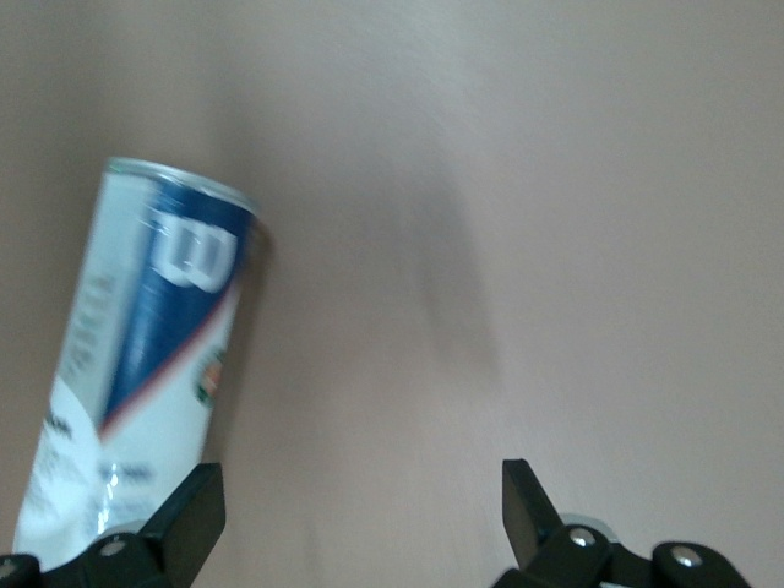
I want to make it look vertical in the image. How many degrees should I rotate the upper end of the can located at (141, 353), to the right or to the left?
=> Turn it left by 15 degrees.
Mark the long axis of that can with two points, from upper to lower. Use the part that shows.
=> (190, 171) and (84, 567)
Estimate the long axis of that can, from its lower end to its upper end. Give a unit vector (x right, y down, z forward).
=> x=0.24, y=-0.97, z=0.05
